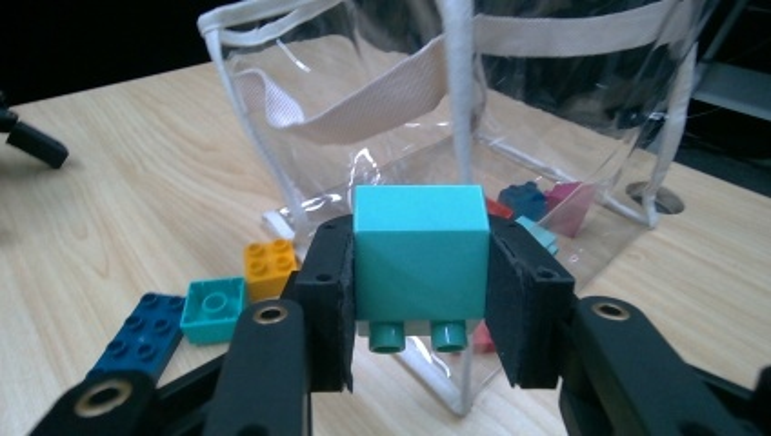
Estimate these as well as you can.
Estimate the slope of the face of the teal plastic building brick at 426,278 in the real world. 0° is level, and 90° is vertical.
59°.
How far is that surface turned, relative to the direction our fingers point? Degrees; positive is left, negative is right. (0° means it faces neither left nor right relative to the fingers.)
0
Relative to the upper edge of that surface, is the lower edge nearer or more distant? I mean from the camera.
More distant.
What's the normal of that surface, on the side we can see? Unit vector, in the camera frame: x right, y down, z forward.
x=0.01, y=0.18, z=-0.98
